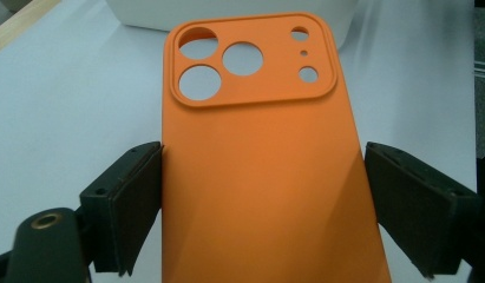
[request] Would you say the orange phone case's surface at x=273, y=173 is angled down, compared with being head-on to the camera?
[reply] Nope
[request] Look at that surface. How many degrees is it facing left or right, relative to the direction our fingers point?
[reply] Left by 1 deg
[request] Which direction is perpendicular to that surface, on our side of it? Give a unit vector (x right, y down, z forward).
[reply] (0.01, -0.30, -0.95)
